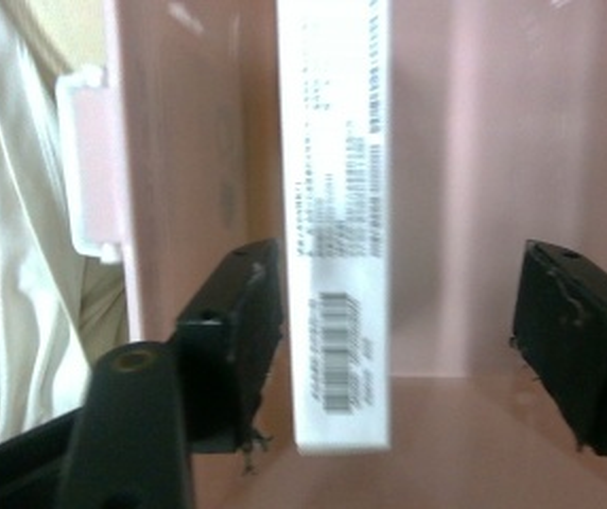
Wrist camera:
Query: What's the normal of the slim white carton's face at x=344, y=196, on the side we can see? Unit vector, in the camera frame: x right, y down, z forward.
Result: x=-0.14, y=0.22, z=-0.96
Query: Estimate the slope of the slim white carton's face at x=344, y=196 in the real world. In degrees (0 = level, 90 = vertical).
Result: 2 degrees.
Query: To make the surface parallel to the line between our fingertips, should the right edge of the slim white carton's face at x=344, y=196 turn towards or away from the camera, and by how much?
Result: Turn it away from the camera by 3 degrees.
